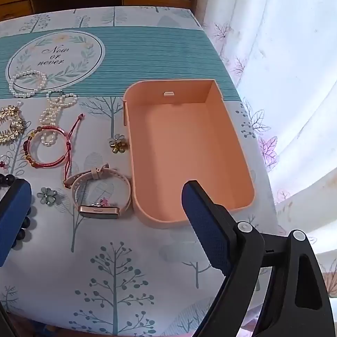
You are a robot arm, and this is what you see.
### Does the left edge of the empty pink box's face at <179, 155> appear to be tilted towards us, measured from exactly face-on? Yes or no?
yes

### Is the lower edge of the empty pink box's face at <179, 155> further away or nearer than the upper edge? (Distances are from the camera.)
nearer

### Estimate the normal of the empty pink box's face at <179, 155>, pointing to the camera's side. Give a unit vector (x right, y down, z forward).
[0.18, -0.40, -0.90]

